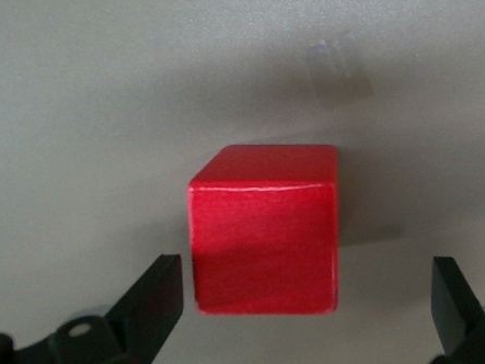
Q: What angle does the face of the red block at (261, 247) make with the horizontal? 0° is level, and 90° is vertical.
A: 1 degree
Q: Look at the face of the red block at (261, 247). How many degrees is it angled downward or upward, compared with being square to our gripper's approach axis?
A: Downward by 4 degrees
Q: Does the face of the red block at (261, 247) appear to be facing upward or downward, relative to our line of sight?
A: Downward
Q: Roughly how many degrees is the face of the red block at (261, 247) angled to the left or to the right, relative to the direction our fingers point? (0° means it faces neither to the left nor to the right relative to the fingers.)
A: To the right by 2 degrees
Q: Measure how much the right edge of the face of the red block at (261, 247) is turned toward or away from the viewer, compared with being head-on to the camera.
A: Toward the viewer by 8 degrees
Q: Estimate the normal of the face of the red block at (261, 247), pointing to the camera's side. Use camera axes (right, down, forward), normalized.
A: [-0.18, 0.32, -0.93]
